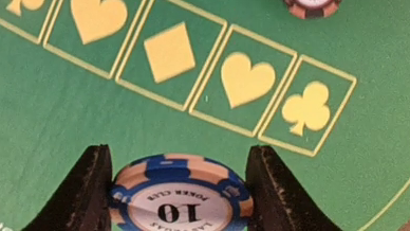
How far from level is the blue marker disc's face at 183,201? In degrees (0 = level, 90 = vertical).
5 degrees
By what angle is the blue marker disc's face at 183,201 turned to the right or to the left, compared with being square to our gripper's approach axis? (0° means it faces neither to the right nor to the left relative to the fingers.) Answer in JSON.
{"direction": "left", "degrees": 1}
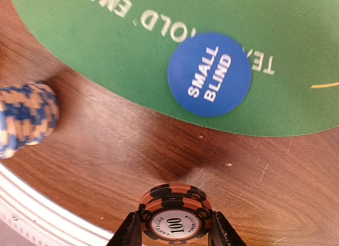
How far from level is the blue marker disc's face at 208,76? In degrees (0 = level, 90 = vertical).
2 degrees
